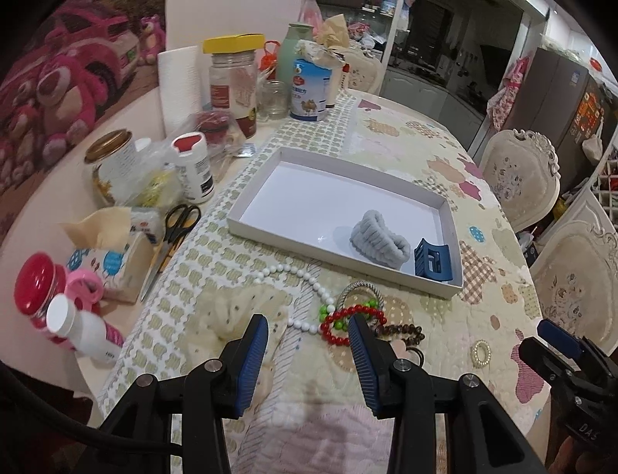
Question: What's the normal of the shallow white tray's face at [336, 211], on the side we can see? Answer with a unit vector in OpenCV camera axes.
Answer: [0.12, -0.63, -0.77]

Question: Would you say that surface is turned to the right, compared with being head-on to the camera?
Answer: Yes.

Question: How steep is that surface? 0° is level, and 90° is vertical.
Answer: 1 degree.

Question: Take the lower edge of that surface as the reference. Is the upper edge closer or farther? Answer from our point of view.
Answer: Farther.

